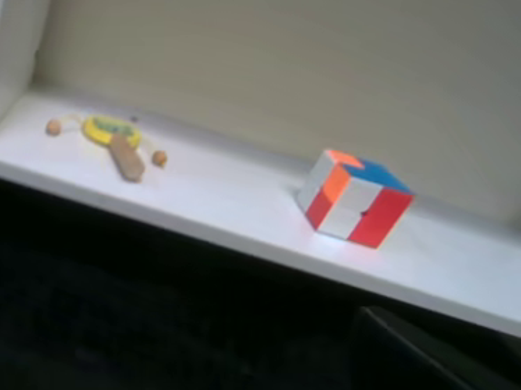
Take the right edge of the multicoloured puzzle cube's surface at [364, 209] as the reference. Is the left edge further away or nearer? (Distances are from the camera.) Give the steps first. Normal (right, down, forward): [0.23, 0.52, -0.82]
Result: Nearer
